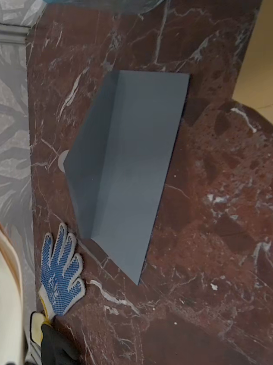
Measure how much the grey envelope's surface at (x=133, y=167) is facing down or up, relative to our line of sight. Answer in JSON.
{"direction": "down", "degrees": 1}
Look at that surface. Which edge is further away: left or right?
The left edge.
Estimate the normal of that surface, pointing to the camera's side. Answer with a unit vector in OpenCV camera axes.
(-0.77, 0.03, -0.63)
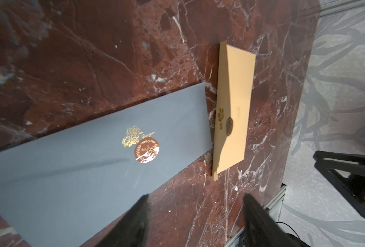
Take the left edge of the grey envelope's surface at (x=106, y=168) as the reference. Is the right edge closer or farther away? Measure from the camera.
Farther away.
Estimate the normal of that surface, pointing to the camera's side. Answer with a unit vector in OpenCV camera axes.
(0.57, 0.22, -0.79)
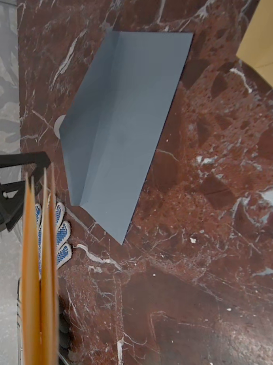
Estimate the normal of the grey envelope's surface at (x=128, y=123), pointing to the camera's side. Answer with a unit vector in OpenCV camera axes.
(-0.71, 0.00, -0.70)
